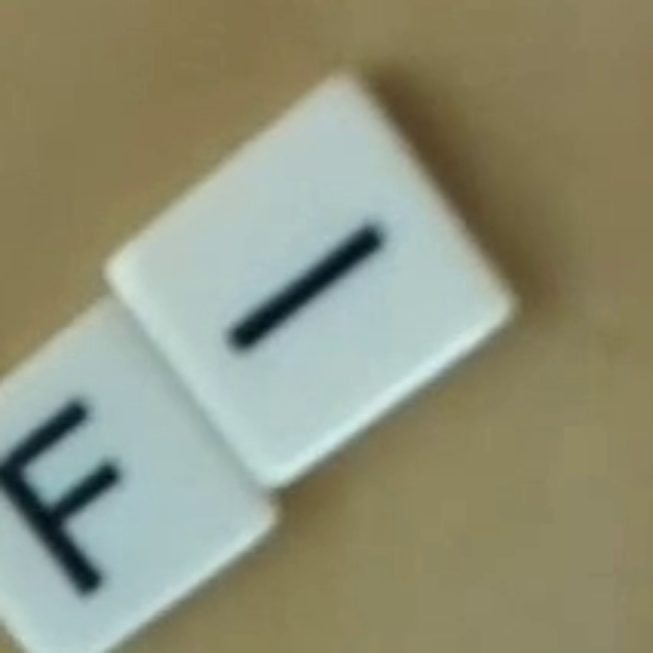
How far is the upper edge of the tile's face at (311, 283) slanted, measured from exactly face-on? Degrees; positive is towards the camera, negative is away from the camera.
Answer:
5
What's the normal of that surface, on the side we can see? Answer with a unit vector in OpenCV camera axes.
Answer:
[0.04, 0.10, -0.99]
